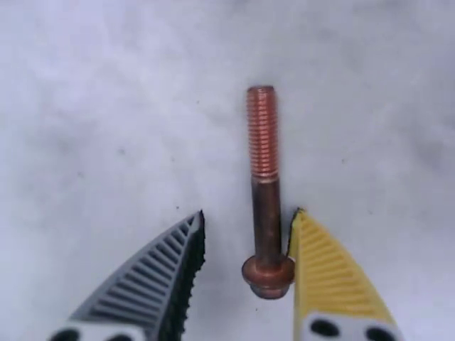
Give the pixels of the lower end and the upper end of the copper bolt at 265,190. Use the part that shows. 270,298 and 261,86
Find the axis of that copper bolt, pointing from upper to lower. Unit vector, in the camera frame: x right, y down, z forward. [0.07, 0.96, 0.26]
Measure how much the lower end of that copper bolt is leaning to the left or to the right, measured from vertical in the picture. right by 2 deg
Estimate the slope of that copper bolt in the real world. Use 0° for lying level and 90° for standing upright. 5 deg
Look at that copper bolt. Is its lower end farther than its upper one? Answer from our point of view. yes
